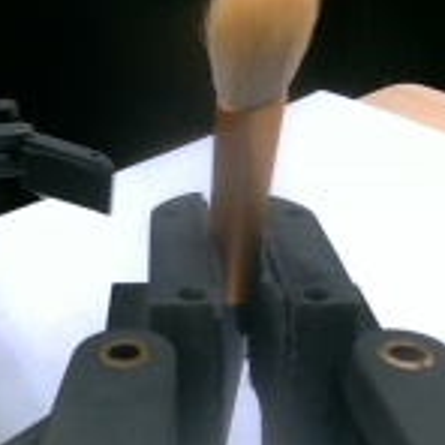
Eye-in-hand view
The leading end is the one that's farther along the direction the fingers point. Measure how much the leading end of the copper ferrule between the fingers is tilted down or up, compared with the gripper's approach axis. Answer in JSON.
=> {"direction": "down", "degrees": 75}
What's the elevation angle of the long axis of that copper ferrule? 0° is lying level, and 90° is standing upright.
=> 78°
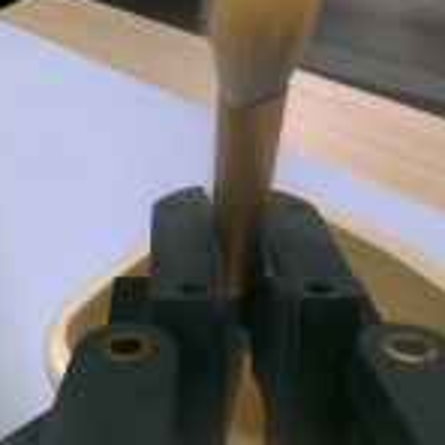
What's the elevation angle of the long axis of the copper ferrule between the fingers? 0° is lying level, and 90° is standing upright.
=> 72°
